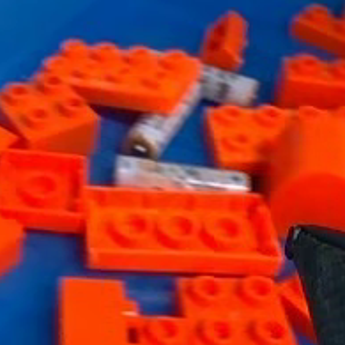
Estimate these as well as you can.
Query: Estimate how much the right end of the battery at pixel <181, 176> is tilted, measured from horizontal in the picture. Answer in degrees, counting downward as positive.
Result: 6
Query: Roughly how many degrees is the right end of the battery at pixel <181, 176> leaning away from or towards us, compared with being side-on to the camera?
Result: away from us by 4°
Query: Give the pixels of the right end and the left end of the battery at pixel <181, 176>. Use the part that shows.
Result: <251, 183> and <114, 169>
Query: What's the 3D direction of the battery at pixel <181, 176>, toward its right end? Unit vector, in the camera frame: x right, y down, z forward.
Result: (0.99, 0.10, 0.05)
